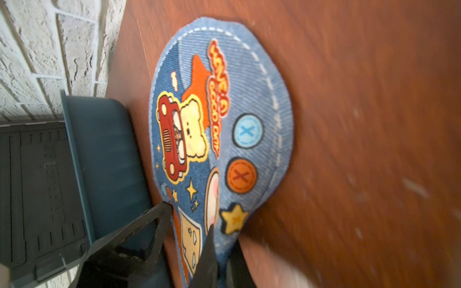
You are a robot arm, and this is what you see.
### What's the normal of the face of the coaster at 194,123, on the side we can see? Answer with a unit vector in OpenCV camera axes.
[-0.73, 0.17, -0.66]

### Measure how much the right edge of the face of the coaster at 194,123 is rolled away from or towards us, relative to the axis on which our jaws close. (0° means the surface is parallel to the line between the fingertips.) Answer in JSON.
{"direction": "towards", "degrees": 49}

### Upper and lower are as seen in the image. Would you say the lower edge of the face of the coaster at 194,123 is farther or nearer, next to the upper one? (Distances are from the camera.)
farther

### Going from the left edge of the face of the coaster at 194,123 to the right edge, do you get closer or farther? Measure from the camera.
closer

